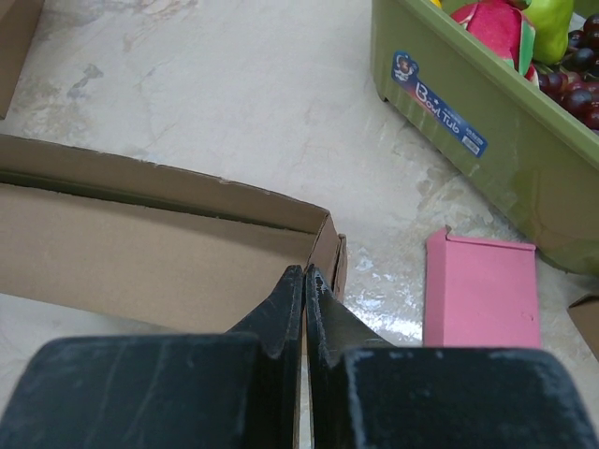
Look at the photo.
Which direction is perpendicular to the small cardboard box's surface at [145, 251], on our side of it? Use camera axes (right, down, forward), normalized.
(0.00, -0.39, -0.92)
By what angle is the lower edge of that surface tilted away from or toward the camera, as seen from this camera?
Toward the camera by 21°
